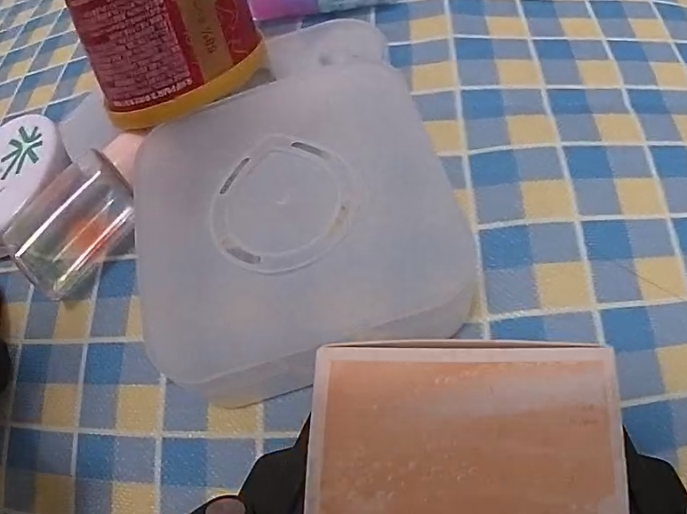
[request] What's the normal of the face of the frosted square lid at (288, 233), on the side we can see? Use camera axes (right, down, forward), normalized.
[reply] x=-0.19, y=-0.36, z=-0.91
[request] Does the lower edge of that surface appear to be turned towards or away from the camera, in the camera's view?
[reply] Towards the camera
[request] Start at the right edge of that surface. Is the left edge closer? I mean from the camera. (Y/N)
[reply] N
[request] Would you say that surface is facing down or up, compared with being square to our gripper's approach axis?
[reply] Up
